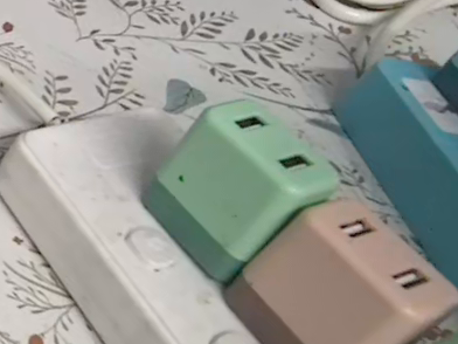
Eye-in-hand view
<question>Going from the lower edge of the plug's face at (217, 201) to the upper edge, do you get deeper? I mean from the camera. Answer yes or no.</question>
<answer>No.</answer>
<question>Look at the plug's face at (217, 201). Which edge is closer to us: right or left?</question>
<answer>The right edge.</answer>
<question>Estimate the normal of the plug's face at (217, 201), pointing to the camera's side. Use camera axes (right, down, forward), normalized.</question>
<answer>x=-0.55, y=0.22, z=-0.80</answer>
